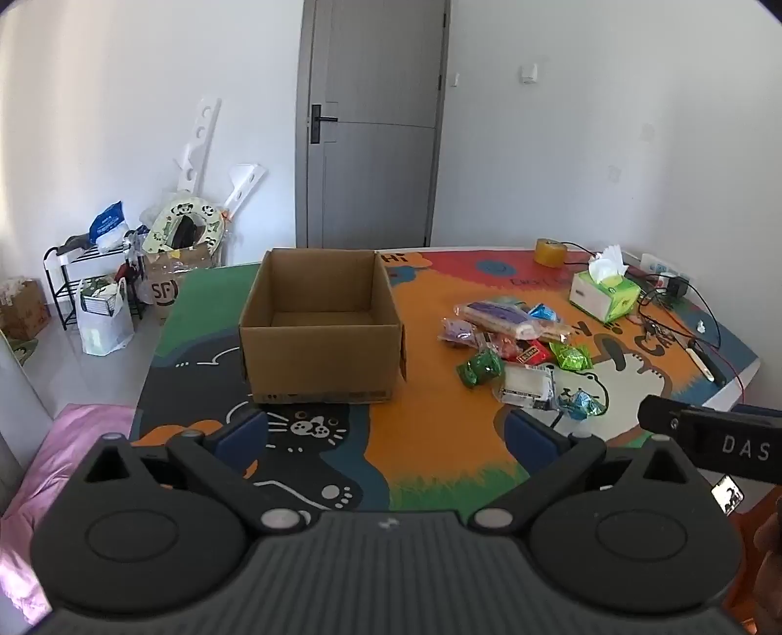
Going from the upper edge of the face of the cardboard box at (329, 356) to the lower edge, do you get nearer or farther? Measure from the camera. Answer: Farther
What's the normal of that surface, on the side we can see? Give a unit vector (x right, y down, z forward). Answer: [0.14, 0.51, -0.85]
